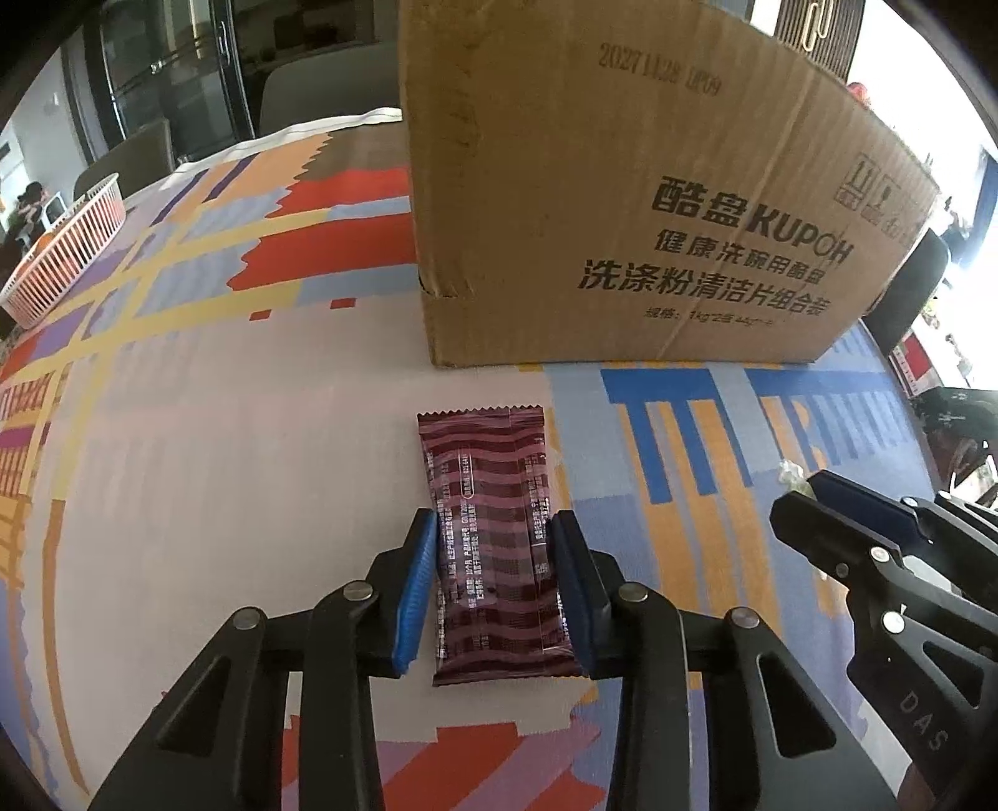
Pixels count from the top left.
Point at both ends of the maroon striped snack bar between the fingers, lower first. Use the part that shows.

(x=508, y=685) and (x=482, y=407)

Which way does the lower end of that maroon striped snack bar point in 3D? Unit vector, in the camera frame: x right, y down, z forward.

x=0.09, y=0.85, z=-0.51

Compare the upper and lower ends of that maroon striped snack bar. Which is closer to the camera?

Lower.

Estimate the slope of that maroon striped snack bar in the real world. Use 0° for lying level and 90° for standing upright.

1 degree.

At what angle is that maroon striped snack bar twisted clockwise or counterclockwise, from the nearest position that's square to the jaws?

7 degrees counterclockwise.

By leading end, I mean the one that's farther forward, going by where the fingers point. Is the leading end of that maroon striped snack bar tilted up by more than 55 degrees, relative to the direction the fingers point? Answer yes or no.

No.

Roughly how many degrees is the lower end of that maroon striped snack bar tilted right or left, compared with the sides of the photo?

5 degrees right.

